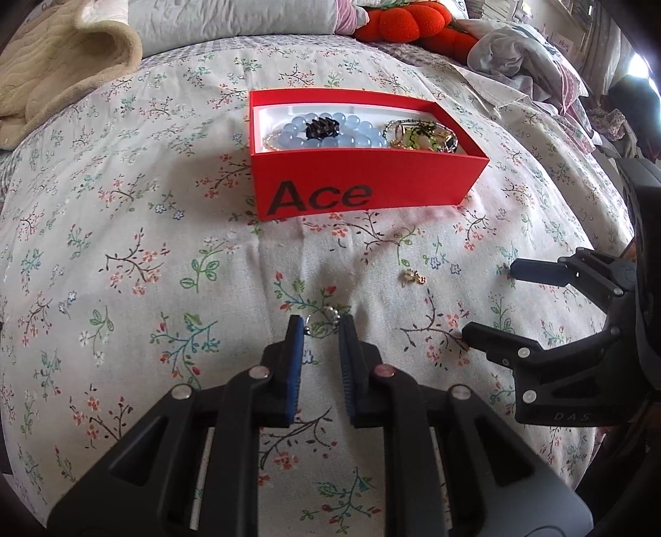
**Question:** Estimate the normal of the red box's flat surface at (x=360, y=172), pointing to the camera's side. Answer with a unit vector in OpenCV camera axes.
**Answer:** x=0.23, y=0.88, z=-0.43

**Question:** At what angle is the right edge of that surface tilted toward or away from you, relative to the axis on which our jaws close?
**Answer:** Away from me by 12 degrees.

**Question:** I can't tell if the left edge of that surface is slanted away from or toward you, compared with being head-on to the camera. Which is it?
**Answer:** Toward me.

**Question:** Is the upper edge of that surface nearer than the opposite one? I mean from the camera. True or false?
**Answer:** True.

